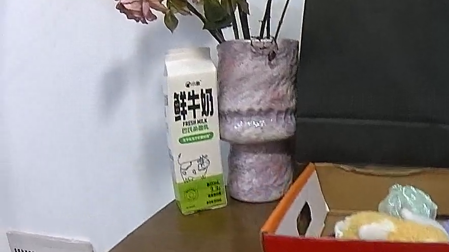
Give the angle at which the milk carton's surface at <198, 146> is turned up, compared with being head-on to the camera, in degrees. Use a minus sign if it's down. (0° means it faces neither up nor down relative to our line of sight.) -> -8
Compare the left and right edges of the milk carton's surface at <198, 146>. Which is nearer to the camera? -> the left edge
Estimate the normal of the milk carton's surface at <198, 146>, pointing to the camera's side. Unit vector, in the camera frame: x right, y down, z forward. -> x=0.24, y=0.09, z=-0.97
